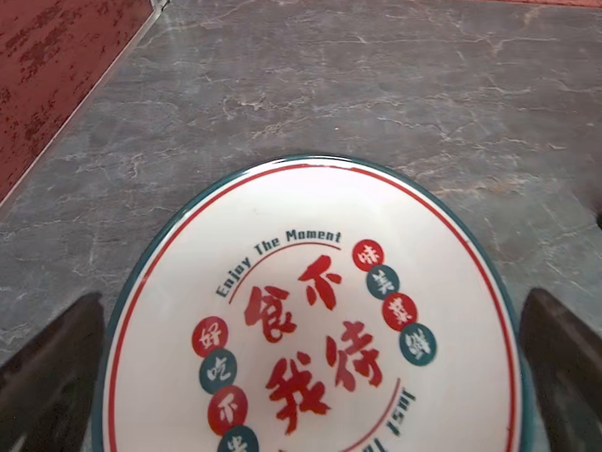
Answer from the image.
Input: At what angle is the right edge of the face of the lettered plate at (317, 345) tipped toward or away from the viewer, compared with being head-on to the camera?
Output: toward the viewer by 2°
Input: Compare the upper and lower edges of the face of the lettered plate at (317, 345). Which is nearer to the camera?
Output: the lower edge
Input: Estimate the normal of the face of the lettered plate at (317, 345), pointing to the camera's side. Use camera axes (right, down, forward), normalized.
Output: [-0.06, -0.52, -0.85]
